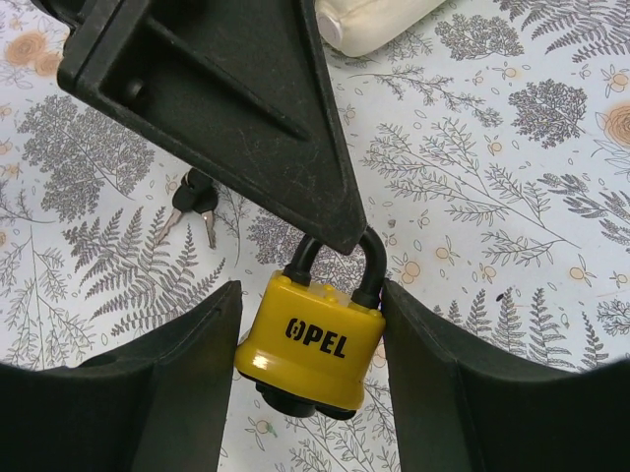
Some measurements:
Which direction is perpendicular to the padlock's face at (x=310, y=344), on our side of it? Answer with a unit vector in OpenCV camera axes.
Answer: x=0.02, y=-0.03, z=-1.00
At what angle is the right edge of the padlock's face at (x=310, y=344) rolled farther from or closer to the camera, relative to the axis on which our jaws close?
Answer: farther by 2°
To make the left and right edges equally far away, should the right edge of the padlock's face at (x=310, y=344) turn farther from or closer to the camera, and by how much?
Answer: turn it closer to the camera by 1°
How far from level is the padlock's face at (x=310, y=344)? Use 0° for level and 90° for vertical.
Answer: 20°
